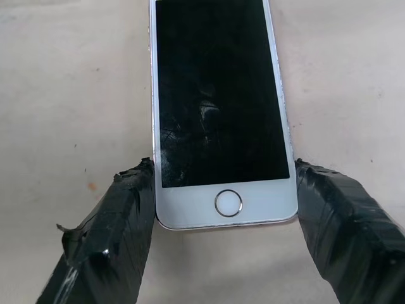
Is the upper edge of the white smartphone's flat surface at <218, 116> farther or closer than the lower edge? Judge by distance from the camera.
Farther.
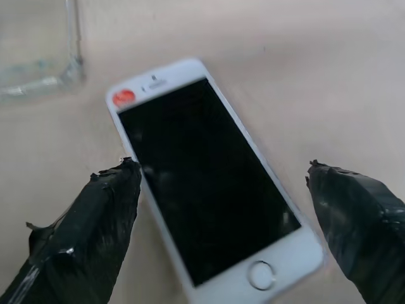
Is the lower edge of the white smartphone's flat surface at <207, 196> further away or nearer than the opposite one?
Nearer.
